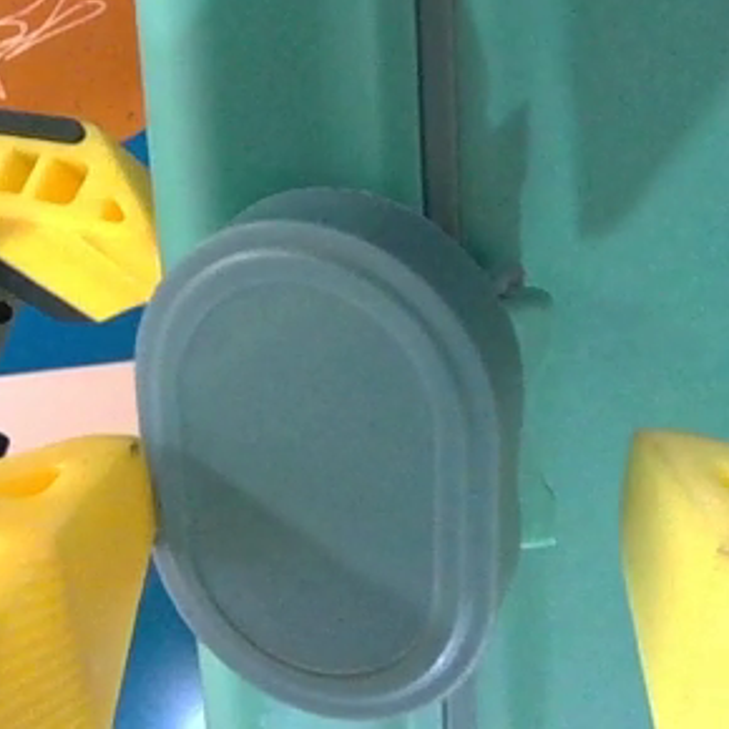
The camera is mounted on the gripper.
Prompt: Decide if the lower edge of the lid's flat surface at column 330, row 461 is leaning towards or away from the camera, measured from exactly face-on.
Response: Away from the camera

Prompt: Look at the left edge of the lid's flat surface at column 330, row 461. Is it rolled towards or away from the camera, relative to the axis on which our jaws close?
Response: Away from the camera

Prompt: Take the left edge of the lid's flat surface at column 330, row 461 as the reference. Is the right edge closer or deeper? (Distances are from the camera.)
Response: Closer

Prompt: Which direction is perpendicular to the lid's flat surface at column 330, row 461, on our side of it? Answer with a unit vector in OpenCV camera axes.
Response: x=-0.28, y=0.45, z=-0.85

